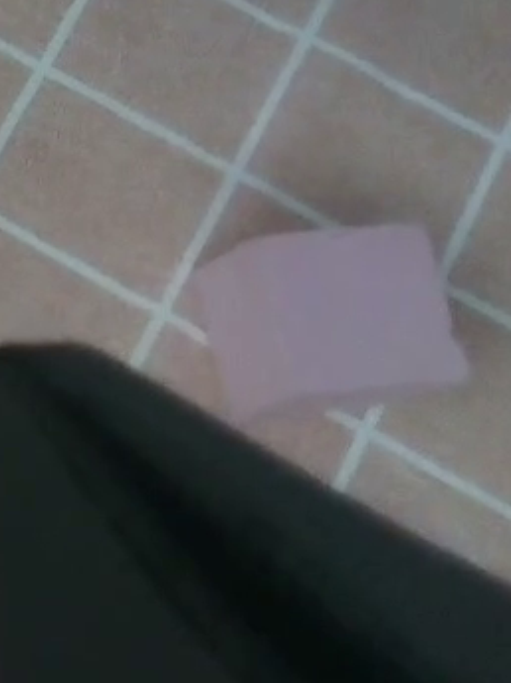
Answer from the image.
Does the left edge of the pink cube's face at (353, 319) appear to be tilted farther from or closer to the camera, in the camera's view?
closer
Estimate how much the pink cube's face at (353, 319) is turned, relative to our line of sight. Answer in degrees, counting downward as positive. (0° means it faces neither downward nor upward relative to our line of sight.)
-14
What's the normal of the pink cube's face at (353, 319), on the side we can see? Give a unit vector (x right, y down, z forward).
(0.39, -0.20, -0.90)
